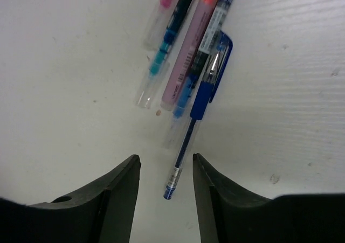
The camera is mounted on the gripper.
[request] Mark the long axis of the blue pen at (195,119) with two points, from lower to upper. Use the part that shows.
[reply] (165,198) and (228,34)
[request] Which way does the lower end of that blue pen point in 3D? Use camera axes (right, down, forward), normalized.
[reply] x=-0.29, y=0.88, z=0.39
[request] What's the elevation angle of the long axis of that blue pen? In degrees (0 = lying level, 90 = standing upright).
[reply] 3 degrees.
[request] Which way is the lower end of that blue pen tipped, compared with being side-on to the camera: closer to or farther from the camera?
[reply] Farther.
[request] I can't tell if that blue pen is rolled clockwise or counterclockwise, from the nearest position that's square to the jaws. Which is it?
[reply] CW.
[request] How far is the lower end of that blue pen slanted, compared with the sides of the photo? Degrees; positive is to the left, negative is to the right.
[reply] 21
